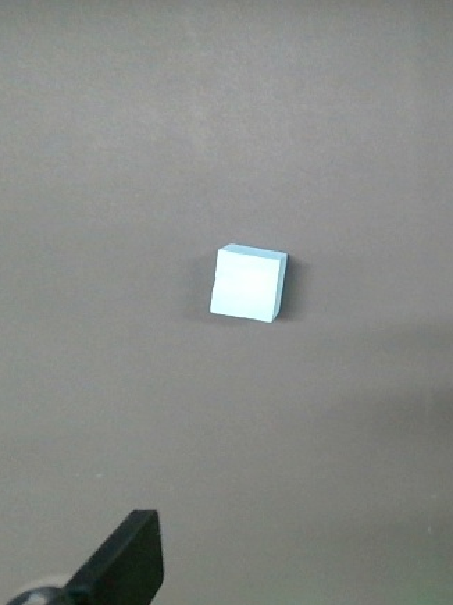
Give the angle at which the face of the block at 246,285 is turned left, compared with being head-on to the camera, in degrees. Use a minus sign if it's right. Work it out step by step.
Normal (right, down, forward): [-0.20, 0.16, -0.97]
Result: 10
